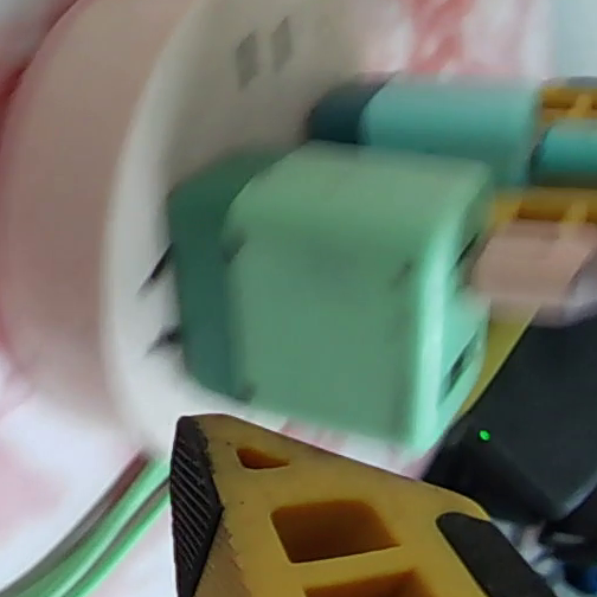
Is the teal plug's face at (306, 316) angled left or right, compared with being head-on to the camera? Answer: left
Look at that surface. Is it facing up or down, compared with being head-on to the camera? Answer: down
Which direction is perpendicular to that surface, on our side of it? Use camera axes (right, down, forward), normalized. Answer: [-0.50, 0.47, -0.73]
